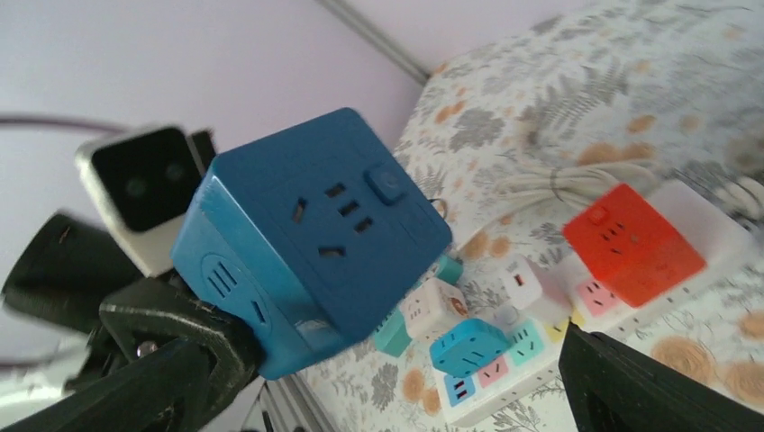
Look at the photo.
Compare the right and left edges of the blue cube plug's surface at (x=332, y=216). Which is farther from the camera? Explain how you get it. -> Normal (right, down, forward): x=0.45, y=-0.38, z=-0.81
Result: the right edge
